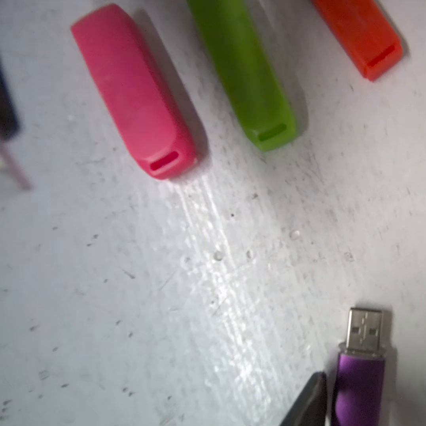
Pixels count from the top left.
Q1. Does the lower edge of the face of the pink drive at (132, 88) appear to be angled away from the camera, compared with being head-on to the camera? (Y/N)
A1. N

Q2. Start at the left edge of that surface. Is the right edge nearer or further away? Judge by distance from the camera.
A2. nearer

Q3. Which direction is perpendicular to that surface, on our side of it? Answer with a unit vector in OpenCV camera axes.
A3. x=-0.48, y=-0.11, z=-0.87

